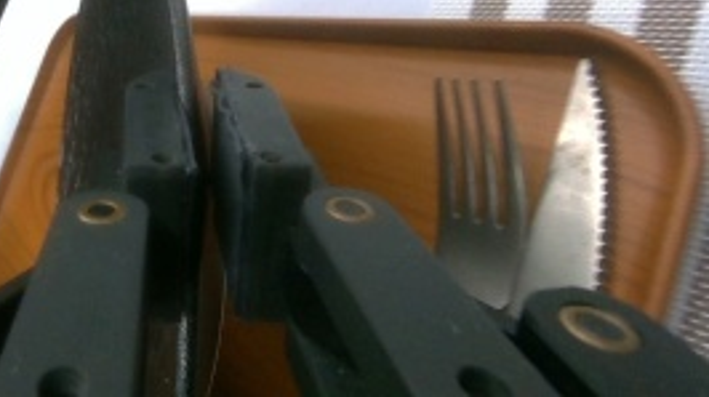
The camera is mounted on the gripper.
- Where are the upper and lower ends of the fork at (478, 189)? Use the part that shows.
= (472, 79) and (485, 306)
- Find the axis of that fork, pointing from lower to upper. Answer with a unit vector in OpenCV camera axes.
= x=0.06, y=-0.96, z=0.26
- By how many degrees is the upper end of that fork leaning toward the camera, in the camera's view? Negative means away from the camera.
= -17
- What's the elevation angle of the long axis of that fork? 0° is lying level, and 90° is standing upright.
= 1 deg.
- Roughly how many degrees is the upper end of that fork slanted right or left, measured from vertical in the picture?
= Left by 3 deg.
